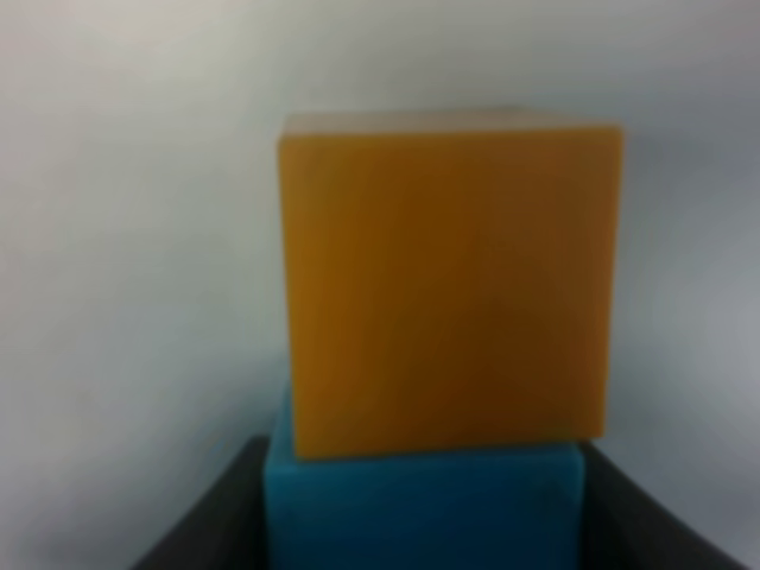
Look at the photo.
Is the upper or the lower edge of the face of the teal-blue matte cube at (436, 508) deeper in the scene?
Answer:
Lower.
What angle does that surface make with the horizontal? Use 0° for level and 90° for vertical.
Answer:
4 degrees.
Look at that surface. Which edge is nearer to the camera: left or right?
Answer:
Left.
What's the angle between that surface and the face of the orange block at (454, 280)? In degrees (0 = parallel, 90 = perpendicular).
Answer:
1 degree.
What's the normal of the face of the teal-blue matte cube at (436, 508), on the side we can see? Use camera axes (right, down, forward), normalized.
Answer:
[0.08, 0.31, -0.95]
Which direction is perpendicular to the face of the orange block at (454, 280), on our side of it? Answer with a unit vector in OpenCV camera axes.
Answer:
[0.09, 0.32, -0.94]
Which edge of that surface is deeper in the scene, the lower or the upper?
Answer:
Lower.
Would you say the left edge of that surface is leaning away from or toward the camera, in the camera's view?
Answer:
Toward.
